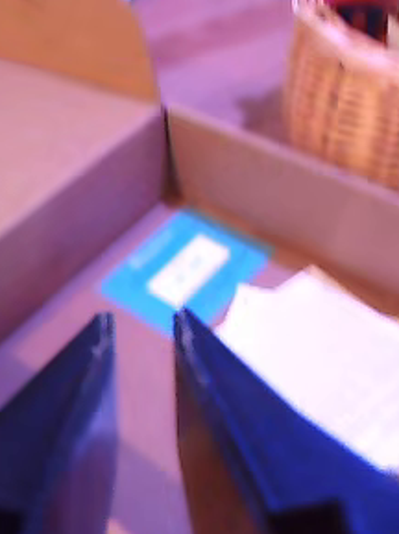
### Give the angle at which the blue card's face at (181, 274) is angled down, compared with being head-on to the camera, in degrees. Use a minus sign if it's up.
-42

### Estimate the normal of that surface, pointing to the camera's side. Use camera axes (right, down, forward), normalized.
(-0.03, -0.68, -0.73)

